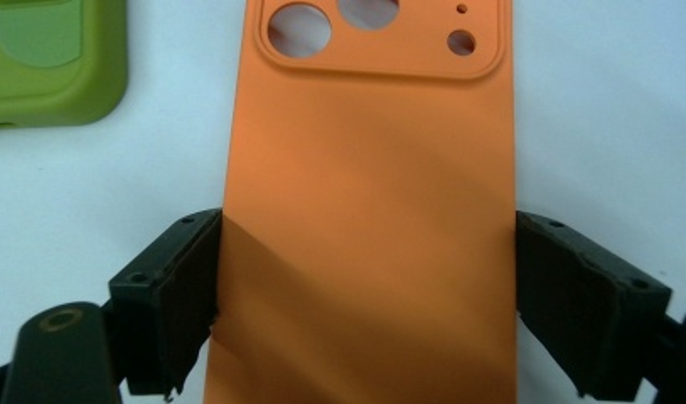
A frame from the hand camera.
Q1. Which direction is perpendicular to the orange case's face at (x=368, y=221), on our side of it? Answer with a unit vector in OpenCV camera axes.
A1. x=0.02, y=-0.13, z=-0.99

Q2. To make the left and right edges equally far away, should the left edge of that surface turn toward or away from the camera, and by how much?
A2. Turn it 5 degrees away from the camera

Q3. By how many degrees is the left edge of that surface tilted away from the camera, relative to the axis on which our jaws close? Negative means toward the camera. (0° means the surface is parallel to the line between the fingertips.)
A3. 2

